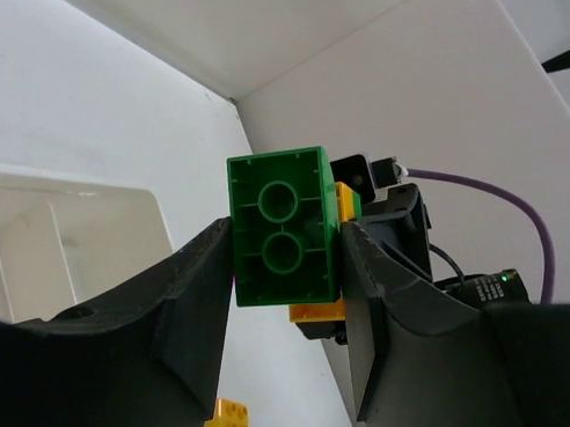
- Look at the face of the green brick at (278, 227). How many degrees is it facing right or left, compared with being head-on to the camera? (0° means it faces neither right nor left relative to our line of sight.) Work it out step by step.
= Normal (right, down, forward): [-0.17, -0.06, -0.98]
Result: Left by 10°.
